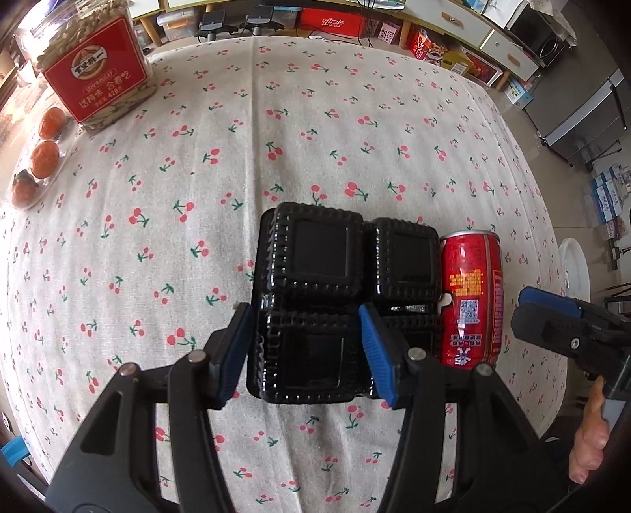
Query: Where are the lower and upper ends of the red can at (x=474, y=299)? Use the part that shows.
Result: (x=468, y=368) and (x=472, y=230)
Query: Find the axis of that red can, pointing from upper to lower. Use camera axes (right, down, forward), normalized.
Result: [-0.11, 0.97, -0.23]
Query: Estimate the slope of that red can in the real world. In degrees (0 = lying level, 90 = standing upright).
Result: 1 deg
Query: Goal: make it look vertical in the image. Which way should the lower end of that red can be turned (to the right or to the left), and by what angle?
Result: Turn it right by 2 deg
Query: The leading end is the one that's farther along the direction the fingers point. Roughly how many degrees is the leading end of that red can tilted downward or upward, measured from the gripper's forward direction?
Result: Up by 60 deg
